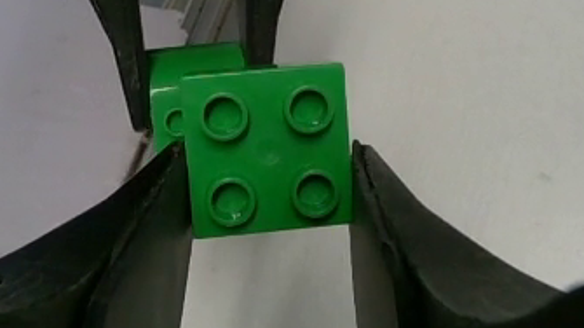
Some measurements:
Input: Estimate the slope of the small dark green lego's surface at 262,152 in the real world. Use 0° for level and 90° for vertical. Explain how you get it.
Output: Normal (right, down, forward): (0.02, 0.20, -0.98)
Up: (-0.29, -0.32, -0.90)
Result: 36°
